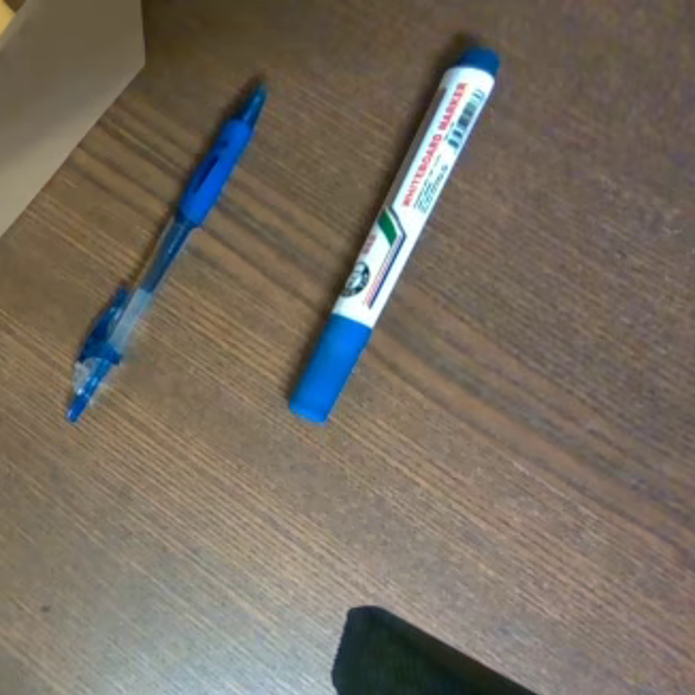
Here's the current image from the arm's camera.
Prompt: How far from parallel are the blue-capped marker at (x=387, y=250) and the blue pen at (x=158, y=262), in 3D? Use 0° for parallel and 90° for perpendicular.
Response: 8°.

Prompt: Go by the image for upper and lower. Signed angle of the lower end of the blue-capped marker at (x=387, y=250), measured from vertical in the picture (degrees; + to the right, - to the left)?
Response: -27

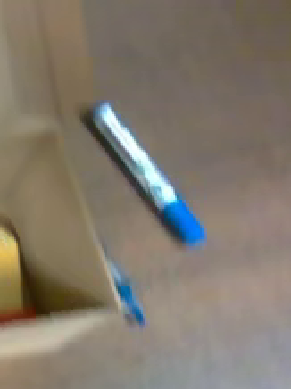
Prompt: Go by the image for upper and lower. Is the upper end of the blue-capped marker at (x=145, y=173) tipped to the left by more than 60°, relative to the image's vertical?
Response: No.

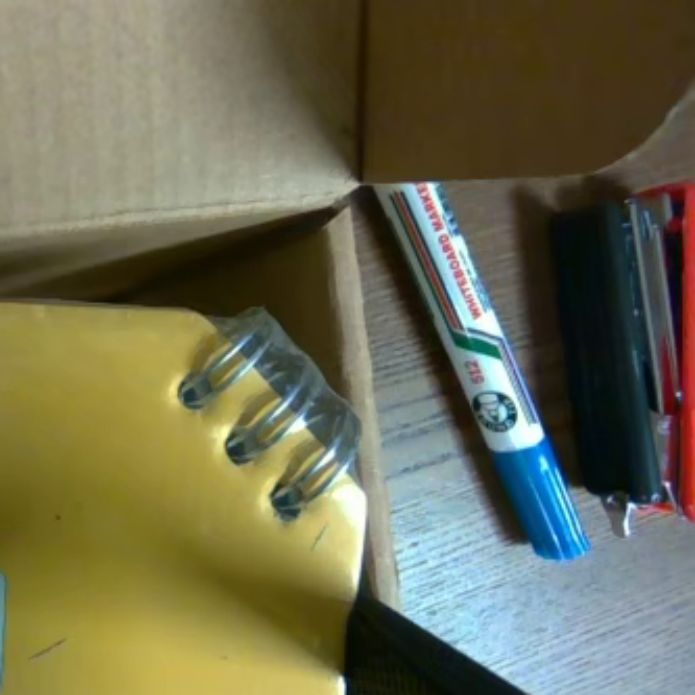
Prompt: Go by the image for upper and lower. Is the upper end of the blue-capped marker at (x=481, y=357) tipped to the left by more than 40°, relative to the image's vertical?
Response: No.

